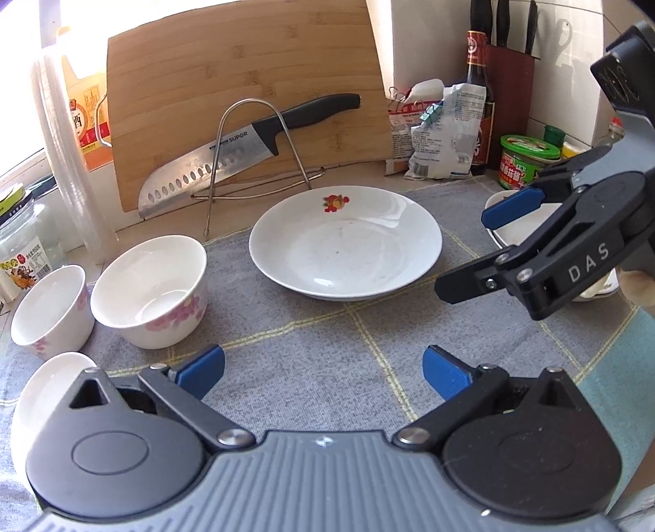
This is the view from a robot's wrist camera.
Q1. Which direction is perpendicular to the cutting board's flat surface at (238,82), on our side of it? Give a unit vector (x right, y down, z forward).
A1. (0.24, 0.27, -0.93)

